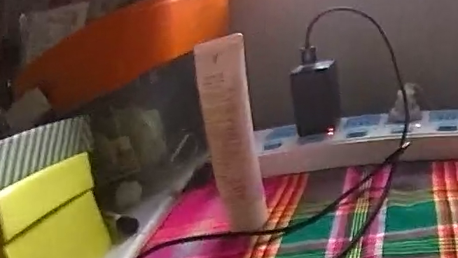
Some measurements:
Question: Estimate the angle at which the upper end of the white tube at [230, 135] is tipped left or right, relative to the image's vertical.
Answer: left by 10 degrees

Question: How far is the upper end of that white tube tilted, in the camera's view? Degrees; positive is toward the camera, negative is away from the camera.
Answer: 11

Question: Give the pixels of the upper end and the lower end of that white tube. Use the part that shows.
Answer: [217, 38] and [251, 231]

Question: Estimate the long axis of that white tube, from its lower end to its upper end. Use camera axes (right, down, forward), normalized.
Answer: x=-0.24, y=-0.96, z=-0.17

